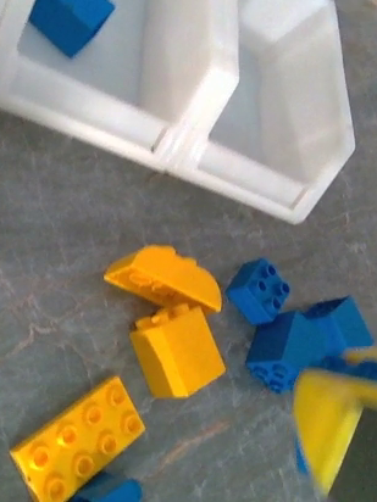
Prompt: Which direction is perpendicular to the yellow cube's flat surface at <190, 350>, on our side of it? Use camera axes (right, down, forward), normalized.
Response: x=0.61, y=-0.26, z=-0.75

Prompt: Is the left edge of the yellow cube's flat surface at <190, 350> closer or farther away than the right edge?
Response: closer

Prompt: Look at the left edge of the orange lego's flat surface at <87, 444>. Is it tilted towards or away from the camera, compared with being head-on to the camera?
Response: towards

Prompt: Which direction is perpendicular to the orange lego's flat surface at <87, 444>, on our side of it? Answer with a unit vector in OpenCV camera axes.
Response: x=0.63, y=-0.26, z=-0.73

